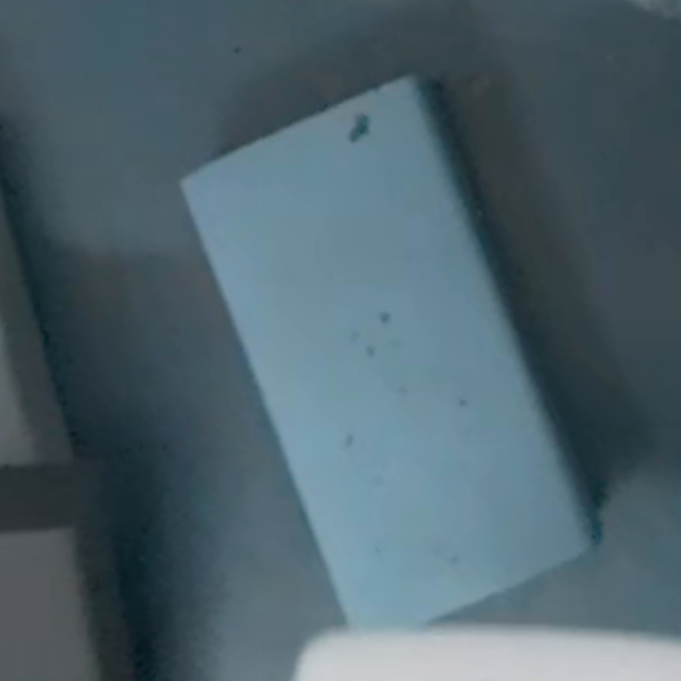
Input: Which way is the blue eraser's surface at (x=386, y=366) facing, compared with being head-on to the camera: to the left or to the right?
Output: left
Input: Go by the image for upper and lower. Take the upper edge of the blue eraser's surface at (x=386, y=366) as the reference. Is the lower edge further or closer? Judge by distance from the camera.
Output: further
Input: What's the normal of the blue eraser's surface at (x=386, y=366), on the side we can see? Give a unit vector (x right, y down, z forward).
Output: x=-0.24, y=0.16, z=-0.96
